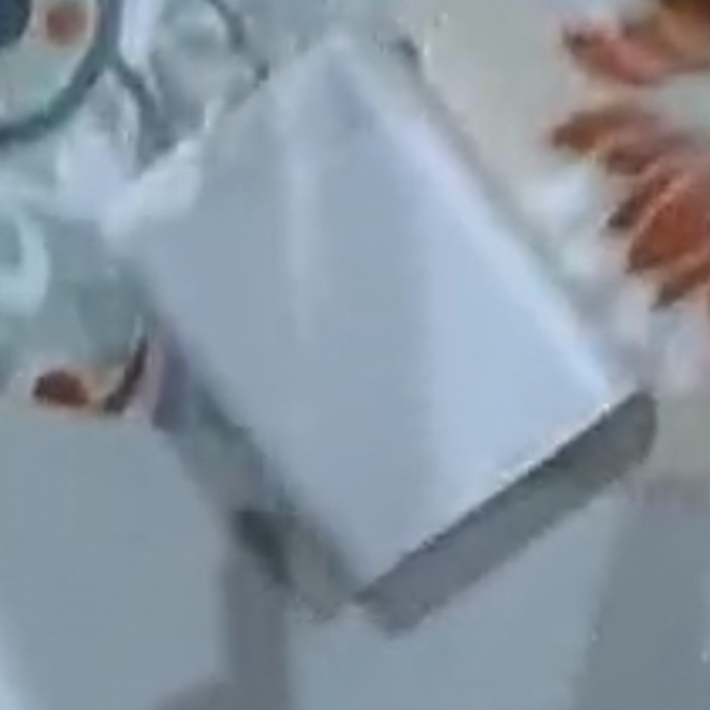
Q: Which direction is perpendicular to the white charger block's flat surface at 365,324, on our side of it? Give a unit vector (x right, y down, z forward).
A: x=-0.19, y=-0.02, z=-0.98
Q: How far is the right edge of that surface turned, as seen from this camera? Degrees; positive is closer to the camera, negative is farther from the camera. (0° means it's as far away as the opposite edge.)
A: 11
